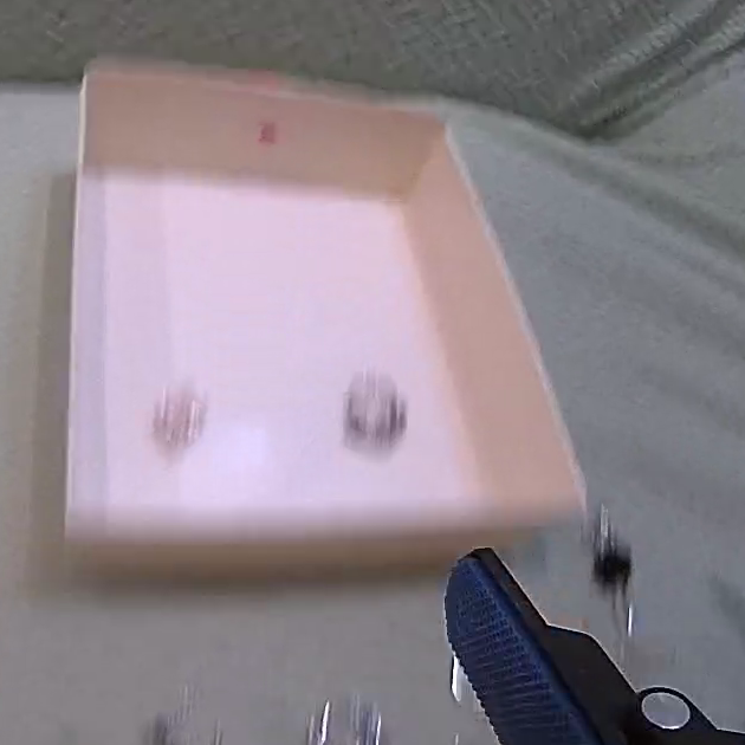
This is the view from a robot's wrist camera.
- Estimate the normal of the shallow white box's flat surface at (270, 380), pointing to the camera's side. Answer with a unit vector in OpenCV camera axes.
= [0.38, -0.52, -0.76]
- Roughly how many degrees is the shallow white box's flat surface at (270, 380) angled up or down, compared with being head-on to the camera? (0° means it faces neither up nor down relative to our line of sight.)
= 32 degrees up
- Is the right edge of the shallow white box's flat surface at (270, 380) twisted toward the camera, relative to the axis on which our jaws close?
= no
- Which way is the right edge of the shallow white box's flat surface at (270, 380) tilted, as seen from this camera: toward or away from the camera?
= away from the camera
